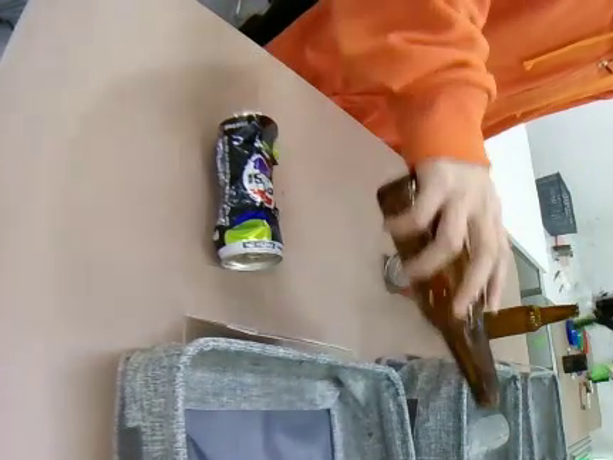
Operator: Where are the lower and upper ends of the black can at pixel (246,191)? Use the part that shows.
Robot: (248,270) and (247,113)
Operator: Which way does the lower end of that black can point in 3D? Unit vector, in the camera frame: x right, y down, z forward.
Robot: (0.07, 0.96, -0.28)
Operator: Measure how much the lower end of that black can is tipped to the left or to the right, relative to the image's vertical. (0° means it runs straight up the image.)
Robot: Right by 1 degree.
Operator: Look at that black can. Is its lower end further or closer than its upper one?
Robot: Closer.
